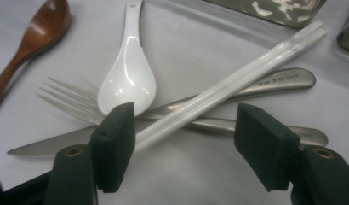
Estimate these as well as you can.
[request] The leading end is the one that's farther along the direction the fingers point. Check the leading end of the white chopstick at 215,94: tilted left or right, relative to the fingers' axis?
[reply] right
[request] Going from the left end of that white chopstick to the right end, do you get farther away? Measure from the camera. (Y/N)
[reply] Y
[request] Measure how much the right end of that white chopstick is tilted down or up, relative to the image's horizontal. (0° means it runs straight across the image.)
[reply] 32° up
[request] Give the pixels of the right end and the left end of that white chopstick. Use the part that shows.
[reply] 324,26 and 132,146
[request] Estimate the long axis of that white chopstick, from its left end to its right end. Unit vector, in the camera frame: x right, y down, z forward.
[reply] [0.84, -0.51, 0.17]
